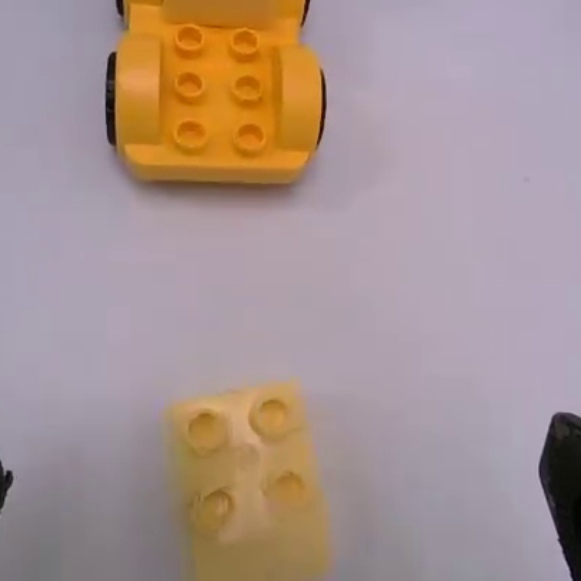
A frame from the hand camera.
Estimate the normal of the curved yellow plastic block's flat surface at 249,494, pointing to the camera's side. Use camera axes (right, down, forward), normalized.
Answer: (0.30, -0.22, -0.93)
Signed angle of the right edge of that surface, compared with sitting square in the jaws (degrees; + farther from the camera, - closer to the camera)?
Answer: 16
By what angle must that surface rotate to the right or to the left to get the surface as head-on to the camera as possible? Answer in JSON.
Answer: {"turn": "left", "degrees": 13}
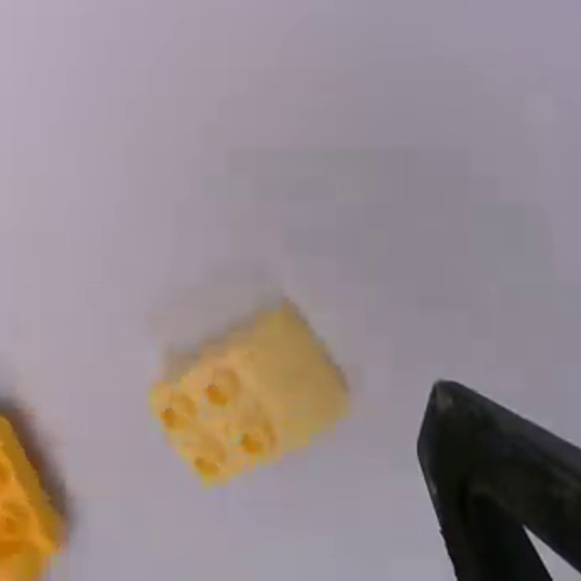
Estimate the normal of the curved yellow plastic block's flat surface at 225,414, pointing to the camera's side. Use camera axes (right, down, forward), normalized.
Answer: (-0.14, 0.22, -0.97)
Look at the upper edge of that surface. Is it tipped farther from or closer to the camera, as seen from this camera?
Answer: closer
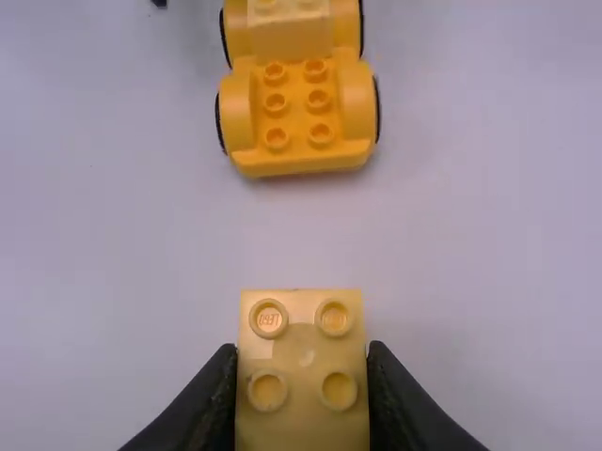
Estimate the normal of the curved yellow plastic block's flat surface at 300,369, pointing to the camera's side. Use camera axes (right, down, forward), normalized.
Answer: (0.00, -0.34, -0.94)
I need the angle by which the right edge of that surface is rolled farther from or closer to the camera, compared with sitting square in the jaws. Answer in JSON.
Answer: {"direction": "farther", "degrees": 1}
